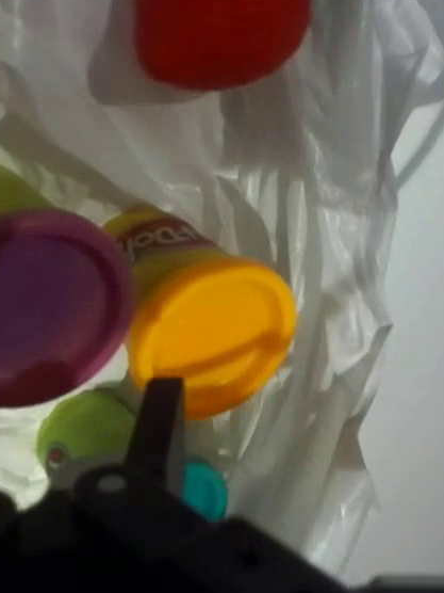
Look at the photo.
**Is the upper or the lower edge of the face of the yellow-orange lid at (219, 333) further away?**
Lower.

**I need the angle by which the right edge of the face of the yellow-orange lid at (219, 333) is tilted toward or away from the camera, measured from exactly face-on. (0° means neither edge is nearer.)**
33 deg away.

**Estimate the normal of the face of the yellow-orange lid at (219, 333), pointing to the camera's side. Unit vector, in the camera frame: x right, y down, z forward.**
x=0.48, y=0.42, z=-0.77

